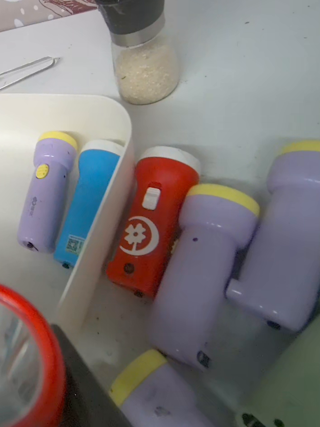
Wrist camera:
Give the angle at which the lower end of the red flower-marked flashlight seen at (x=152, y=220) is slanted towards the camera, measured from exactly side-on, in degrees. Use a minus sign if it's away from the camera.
18
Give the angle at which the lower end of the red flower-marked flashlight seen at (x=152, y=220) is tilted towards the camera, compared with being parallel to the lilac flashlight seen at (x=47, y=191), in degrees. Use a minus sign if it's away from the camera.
-4
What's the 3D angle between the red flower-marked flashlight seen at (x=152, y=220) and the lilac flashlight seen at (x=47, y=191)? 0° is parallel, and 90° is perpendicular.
12 degrees
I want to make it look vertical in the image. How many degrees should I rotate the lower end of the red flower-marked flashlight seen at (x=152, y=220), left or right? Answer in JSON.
{"turn": "right", "degrees": 16}
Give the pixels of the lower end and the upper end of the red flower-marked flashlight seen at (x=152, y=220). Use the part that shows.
(x=131, y=292) and (x=173, y=148)
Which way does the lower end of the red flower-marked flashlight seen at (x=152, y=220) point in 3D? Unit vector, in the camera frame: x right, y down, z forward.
(-0.27, 0.91, -0.31)
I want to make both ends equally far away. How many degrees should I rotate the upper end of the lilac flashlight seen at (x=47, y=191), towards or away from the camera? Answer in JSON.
{"turn": "towards", "degrees": 24}
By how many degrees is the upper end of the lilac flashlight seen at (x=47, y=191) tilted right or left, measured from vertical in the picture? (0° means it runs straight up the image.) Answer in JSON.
{"direction": "right", "degrees": 11}
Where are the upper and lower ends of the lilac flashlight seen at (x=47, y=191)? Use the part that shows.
(x=59, y=131) and (x=35, y=250)
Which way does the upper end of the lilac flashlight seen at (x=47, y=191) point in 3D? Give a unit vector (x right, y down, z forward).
(0.07, -0.92, 0.38)
